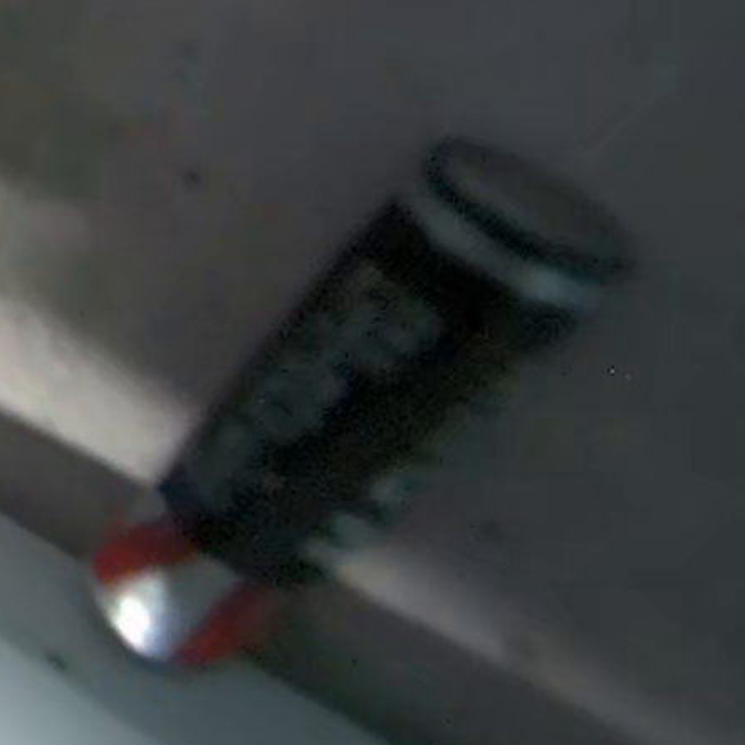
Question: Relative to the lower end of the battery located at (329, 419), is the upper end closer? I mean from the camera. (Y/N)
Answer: Y

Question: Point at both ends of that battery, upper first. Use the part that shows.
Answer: (547, 171) and (129, 647)

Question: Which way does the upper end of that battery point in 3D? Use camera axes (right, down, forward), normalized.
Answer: [0.53, -0.69, -0.48]

